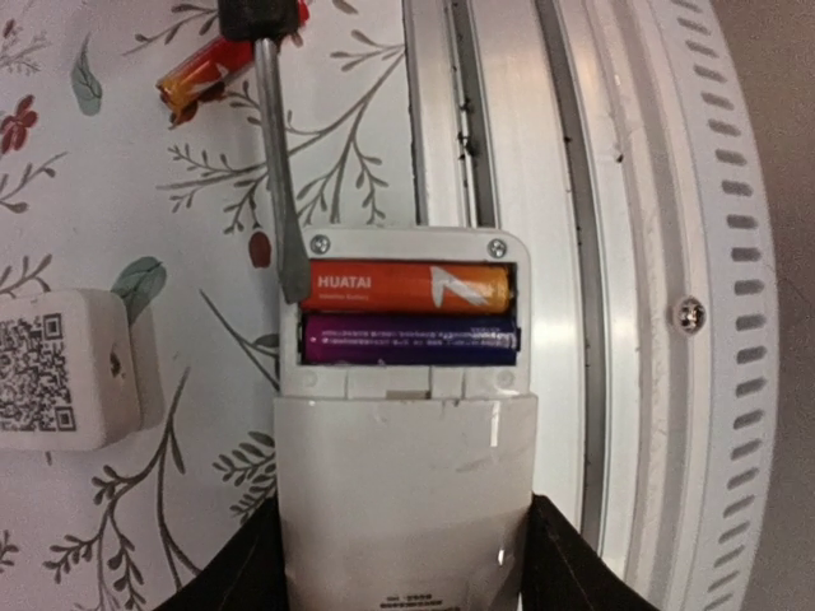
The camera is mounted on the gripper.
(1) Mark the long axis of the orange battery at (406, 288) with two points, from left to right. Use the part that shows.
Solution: (301, 286) and (511, 291)
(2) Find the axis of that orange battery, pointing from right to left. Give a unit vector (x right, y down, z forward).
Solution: x=-1.00, y=-0.02, z=-0.10
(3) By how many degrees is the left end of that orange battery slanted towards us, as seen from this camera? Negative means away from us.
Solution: 6
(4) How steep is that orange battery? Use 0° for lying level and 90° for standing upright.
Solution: 1°.
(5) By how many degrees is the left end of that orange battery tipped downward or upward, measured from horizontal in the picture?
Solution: Up by 1°.
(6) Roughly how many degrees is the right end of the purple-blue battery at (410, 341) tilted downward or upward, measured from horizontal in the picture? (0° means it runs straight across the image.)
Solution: Down by 1°.
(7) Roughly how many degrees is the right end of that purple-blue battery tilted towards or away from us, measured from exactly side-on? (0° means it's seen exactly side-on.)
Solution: Away by 6°.
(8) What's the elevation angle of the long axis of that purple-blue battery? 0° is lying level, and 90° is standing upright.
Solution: 2°.
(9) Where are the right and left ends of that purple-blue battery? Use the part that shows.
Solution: (518, 342) and (302, 338)
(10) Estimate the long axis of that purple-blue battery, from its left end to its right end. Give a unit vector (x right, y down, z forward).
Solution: x=1.00, y=0.03, z=0.08
